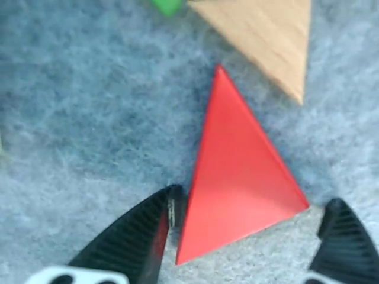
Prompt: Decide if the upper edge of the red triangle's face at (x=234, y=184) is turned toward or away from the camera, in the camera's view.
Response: Toward.

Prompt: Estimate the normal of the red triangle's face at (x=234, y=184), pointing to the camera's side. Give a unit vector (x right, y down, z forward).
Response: (-0.08, 0.43, -0.90)

